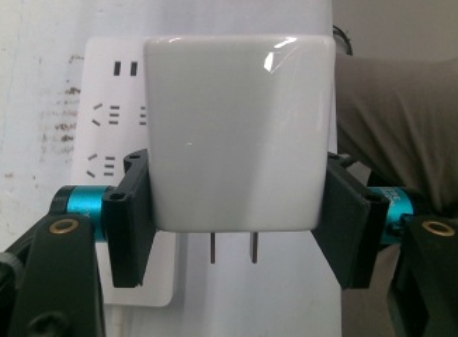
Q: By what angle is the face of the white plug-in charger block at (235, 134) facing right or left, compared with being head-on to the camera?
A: Right by 4°
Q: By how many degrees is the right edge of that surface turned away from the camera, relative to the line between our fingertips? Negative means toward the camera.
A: -2
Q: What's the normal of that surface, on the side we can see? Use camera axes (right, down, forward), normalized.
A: (0.04, 0.24, -0.97)
